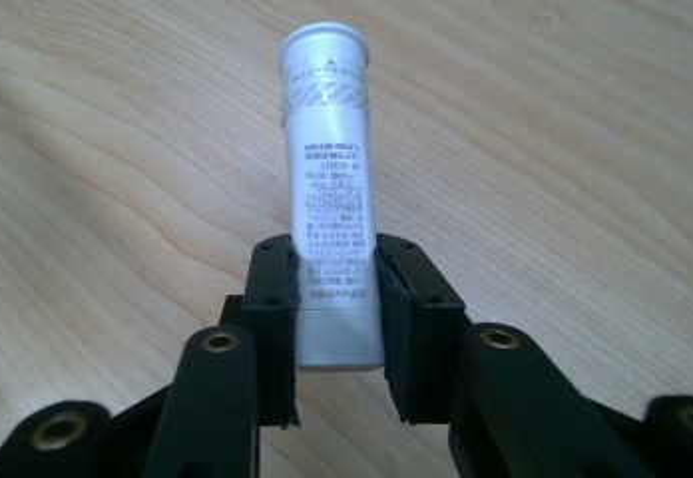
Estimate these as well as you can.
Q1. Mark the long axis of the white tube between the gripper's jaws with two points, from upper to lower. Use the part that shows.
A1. (x=318, y=24) and (x=342, y=368)

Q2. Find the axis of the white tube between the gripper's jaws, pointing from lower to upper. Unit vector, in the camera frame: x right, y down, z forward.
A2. [-0.07, -0.99, 0.14]

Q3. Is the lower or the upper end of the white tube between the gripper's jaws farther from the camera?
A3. the upper end

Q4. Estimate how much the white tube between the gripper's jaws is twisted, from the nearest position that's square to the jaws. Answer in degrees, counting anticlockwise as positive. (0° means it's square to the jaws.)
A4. 4

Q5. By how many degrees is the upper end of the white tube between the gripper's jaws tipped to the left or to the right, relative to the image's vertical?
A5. 4° to the left

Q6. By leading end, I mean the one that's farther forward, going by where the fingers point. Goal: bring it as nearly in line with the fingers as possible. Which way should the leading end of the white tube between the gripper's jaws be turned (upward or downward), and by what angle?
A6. turn it 64° downward

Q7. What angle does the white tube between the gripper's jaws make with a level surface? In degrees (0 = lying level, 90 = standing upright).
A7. 17°

